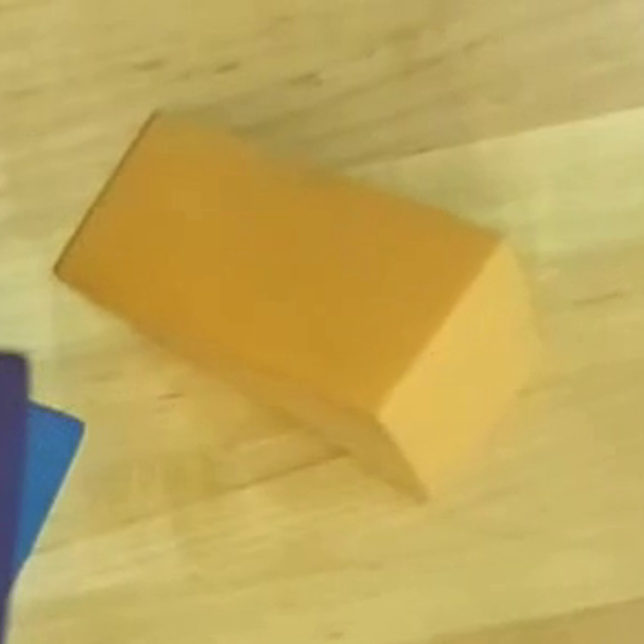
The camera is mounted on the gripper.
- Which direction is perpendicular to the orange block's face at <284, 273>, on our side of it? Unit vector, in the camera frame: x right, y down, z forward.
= [-0.21, -0.30, -0.93]
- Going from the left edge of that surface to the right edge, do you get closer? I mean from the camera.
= yep
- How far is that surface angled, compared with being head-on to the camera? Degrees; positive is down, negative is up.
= -20
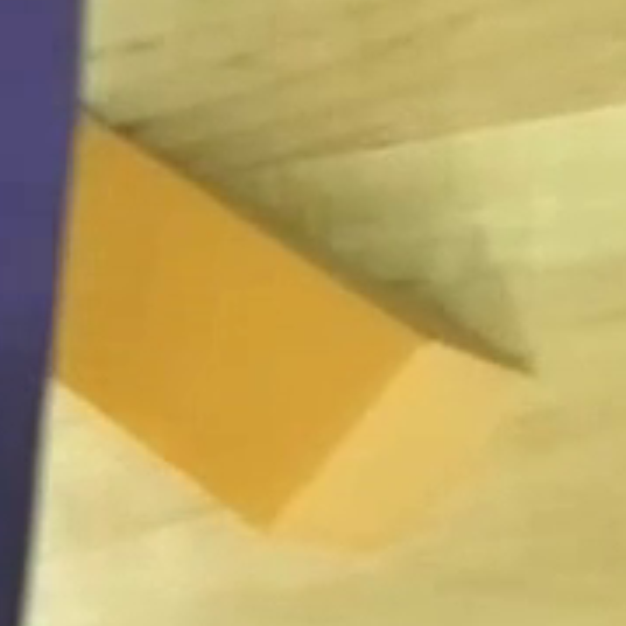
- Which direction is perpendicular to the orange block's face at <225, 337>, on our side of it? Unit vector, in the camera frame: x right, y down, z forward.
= [-0.30, -0.08, -0.95]
